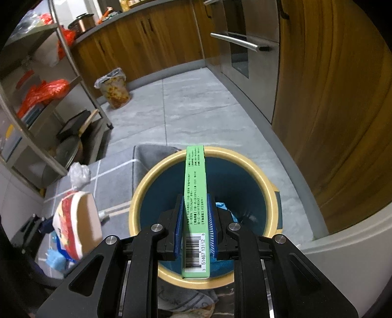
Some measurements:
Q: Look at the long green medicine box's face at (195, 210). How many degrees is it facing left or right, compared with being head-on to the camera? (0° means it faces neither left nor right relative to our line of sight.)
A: left by 3 degrees
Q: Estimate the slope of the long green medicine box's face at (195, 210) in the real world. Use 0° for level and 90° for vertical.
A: 12 degrees
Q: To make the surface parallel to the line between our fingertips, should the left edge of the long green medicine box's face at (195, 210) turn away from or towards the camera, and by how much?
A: turn it towards the camera by 2 degrees
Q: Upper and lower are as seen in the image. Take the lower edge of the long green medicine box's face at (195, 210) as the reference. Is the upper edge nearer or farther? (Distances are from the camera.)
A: farther
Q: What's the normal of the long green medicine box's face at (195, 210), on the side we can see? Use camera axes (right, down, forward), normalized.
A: (-0.04, -0.70, -0.71)
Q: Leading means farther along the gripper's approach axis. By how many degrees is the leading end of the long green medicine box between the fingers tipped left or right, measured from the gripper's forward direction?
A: left by 3 degrees
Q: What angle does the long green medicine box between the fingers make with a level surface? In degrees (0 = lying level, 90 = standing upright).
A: 6 degrees
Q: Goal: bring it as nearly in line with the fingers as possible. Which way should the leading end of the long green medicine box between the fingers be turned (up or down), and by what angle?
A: turn it down by 33 degrees
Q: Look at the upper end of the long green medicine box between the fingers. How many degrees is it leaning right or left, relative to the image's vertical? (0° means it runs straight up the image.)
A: left by 2 degrees
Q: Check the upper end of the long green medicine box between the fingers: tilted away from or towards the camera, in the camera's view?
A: away from the camera
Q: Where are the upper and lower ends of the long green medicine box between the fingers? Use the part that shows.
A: (193, 145) and (198, 278)
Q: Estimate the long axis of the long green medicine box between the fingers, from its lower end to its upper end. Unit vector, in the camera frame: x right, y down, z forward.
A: (-0.04, -0.72, 0.69)
